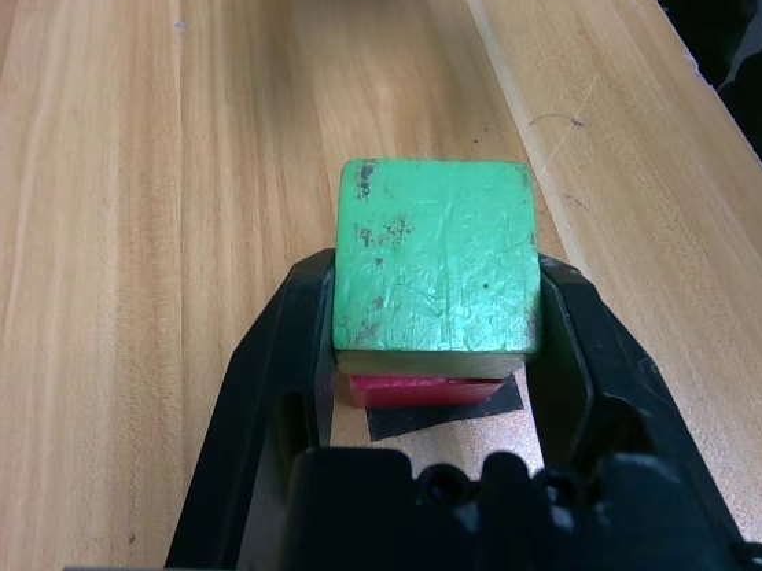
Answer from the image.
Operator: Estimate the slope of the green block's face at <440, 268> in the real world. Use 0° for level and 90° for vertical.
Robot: 8 degrees
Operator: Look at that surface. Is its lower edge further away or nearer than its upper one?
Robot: nearer
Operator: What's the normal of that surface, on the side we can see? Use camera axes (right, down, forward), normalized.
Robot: (-0.02, -0.30, -0.95)
